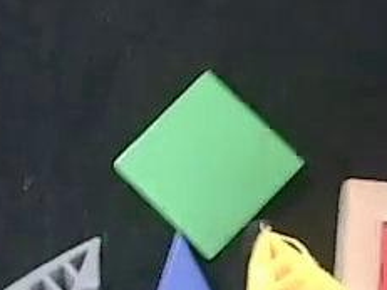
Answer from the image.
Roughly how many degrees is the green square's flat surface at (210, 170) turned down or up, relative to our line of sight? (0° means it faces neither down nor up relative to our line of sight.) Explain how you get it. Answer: Normal (right, down, forward): [0.05, -0.12, -0.99]
Result: 5° up
